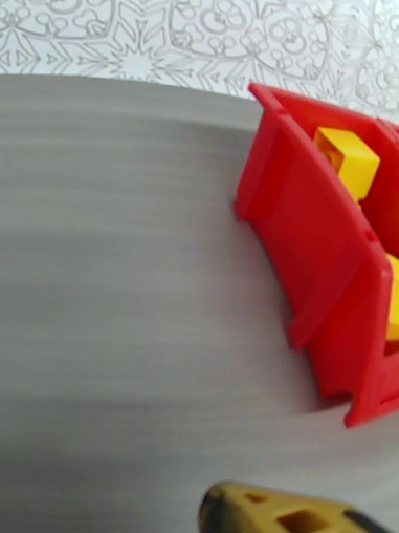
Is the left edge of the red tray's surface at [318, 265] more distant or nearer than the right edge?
more distant

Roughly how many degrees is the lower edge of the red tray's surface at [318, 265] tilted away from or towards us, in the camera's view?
away by 4°

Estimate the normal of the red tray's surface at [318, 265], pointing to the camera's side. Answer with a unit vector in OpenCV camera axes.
(-0.94, 0.05, -0.32)

